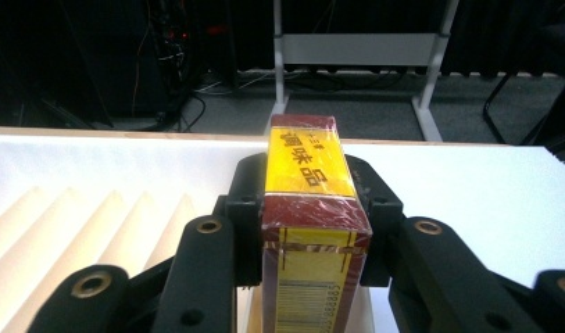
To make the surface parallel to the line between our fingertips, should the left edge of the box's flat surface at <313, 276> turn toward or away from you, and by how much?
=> Turn it 2 degrees toward me
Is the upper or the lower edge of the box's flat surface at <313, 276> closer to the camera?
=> Upper
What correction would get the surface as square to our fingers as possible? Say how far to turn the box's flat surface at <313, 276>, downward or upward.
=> Turn it 14 degrees up
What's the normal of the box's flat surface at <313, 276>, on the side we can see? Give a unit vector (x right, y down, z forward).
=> x=0.00, y=0.53, z=-0.85
